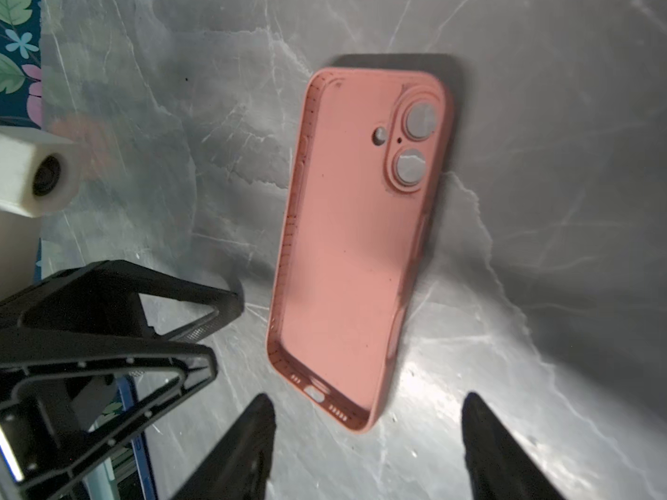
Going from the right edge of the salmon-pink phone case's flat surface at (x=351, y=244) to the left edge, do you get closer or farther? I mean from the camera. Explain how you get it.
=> Normal (right, down, forward): x=-0.61, y=0.12, z=-0.78
Result: Farther.
